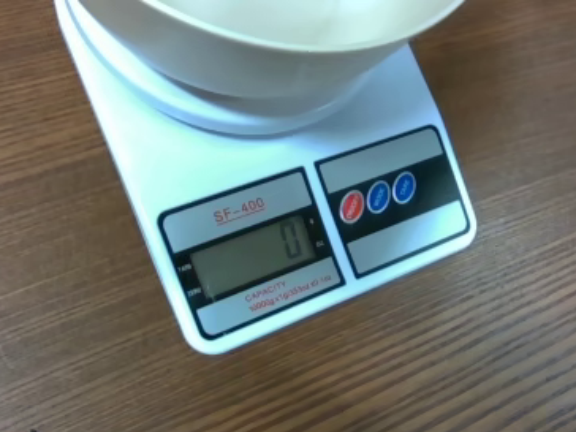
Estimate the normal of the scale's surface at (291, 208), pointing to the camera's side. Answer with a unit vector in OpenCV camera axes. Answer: (0.29, -0.19, -0.94)
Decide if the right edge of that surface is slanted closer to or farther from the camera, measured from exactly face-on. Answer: farther
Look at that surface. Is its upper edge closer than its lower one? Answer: no
